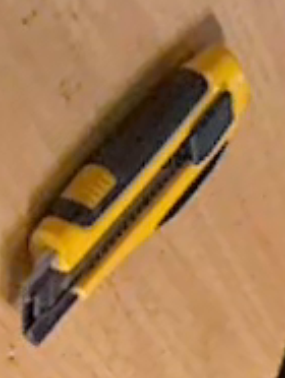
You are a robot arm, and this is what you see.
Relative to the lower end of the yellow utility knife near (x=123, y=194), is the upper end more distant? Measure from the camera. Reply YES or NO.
YES
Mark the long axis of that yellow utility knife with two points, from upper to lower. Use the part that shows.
(x=236, y=62) and (x=13, y=321)
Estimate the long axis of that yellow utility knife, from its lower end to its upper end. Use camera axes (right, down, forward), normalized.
[0.51, -0.51, 0.69]
